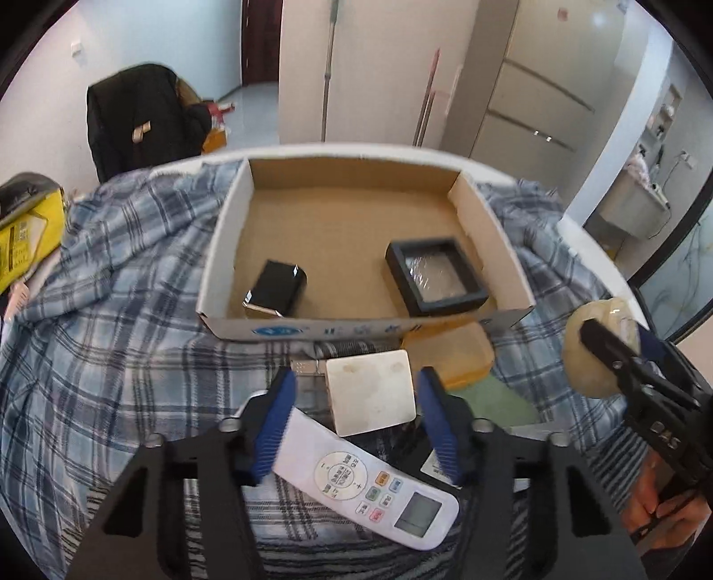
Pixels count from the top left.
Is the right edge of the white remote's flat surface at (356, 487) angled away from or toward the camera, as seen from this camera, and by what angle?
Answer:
3 degrees away from the camera
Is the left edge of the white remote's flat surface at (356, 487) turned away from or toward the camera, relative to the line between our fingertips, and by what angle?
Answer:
2 degrees toward the camera
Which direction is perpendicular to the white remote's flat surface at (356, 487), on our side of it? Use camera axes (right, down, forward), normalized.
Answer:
x=0.06, y=-0.59, z=-0.81
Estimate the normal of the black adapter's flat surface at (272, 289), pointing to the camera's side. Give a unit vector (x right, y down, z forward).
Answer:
x=0.16, y=-0.58, z=-0.80
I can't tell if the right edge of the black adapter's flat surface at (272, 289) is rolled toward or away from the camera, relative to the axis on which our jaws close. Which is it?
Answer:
away from the camera
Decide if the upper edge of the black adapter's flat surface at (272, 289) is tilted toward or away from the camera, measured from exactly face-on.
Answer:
away from the camera
